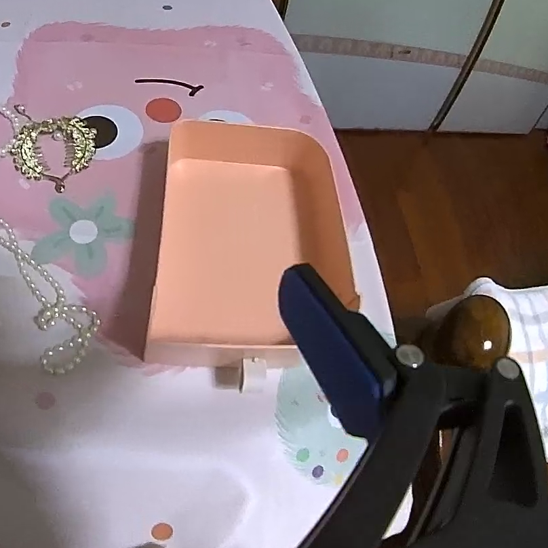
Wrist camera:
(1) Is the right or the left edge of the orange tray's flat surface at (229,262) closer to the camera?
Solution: Left.
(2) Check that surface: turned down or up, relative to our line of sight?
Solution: Up.
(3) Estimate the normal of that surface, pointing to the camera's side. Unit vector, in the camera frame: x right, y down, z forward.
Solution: [0.30, -0.41, -0.86]
